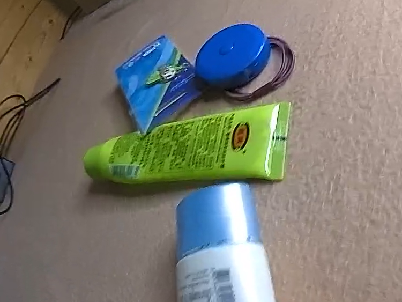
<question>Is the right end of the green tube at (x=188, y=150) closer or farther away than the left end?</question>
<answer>closer</answer>
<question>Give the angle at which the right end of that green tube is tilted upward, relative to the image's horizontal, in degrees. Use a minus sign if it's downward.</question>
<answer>8</answer>
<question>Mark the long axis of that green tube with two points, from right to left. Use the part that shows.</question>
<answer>(x=293, y=140) and (x=84, y=167)</answer>
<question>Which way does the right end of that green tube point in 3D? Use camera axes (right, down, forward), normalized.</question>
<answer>x=0.83, y=-0.09, z=-0.54</answer>
